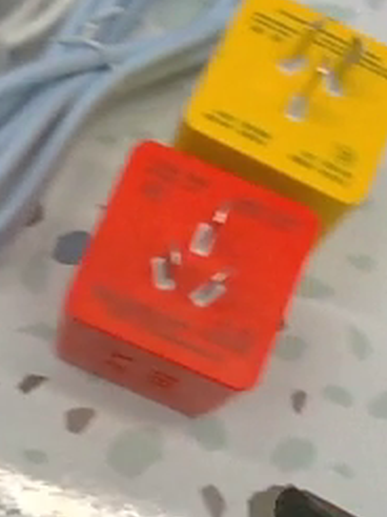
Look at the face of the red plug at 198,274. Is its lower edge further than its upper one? no
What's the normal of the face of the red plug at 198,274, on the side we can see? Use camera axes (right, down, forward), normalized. [0.20, -0.32, -0.93]
